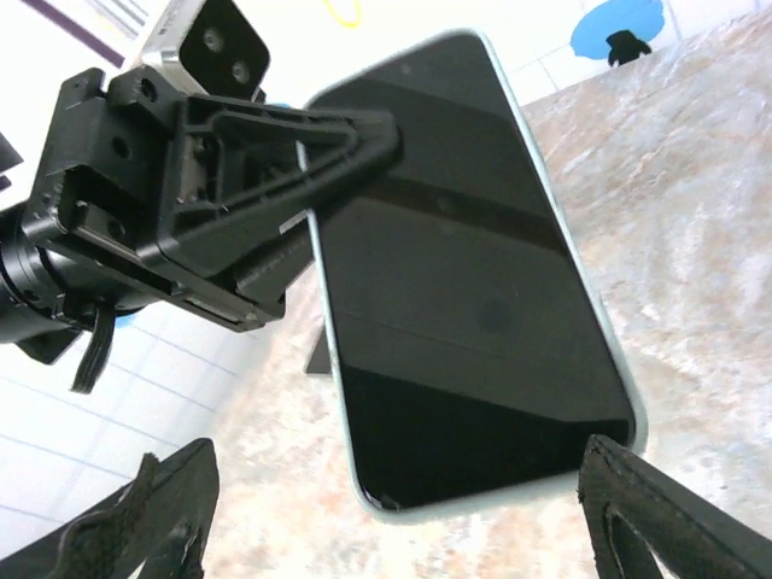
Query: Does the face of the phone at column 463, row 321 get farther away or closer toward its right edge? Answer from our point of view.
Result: closer
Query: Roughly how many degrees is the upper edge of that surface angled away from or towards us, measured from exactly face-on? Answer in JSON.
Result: {"direction": "away", "degrees": 18}
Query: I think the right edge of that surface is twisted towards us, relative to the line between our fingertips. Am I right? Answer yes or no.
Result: yes
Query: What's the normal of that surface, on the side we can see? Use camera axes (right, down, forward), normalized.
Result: [-0.33, -0.36, -0.87]
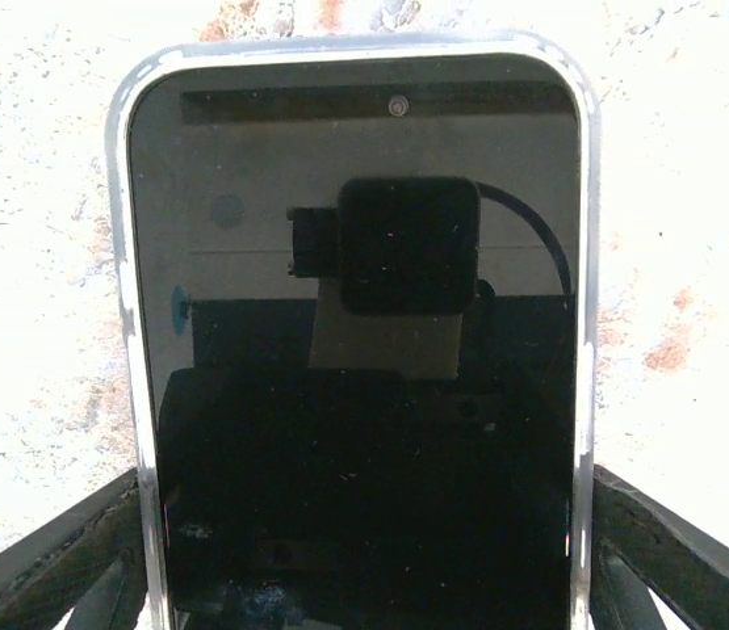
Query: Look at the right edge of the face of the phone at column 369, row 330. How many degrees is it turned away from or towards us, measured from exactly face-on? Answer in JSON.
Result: {"direction": "towards", "degrees": 2}
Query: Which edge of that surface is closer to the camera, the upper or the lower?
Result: the upper edge
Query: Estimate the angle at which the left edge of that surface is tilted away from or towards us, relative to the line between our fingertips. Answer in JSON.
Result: {"direction": "away", "degrees": 2}
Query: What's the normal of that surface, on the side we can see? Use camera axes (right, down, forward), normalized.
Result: [-0.04, 0.12, -0.99]
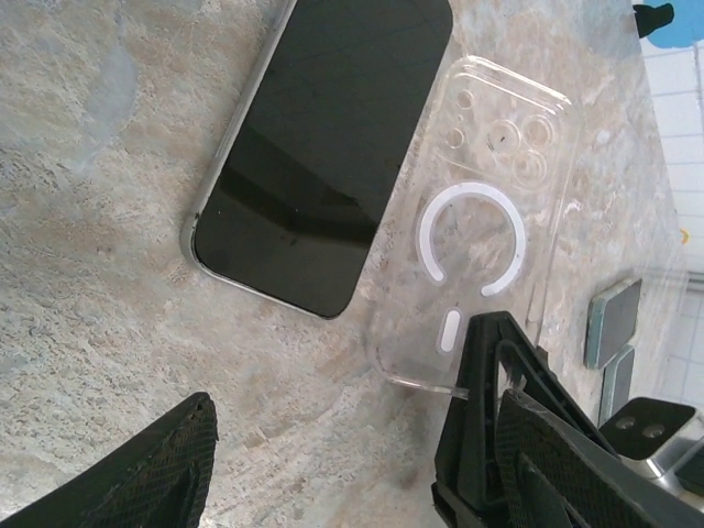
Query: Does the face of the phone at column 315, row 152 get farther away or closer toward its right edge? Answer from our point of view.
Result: farther away
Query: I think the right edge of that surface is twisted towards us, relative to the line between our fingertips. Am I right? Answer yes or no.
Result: no
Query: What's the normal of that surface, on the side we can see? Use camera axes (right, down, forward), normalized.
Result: [0.69, 0.14, -0.71]
